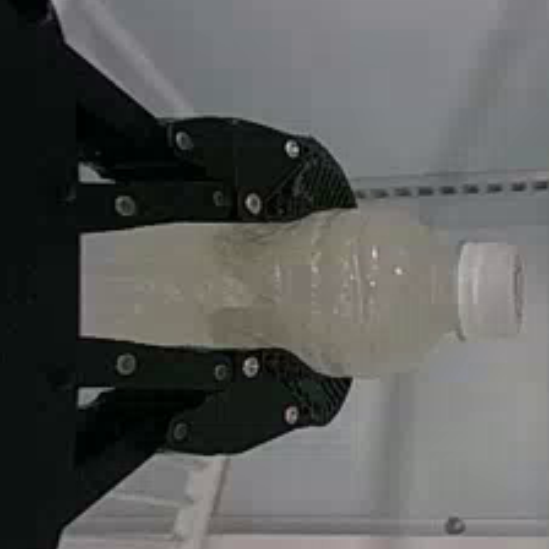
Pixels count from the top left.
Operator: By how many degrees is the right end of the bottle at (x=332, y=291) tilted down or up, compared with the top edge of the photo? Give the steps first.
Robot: Ends: right (x=520, y=290); left (x=91, y=292)
Result: 0 degrees
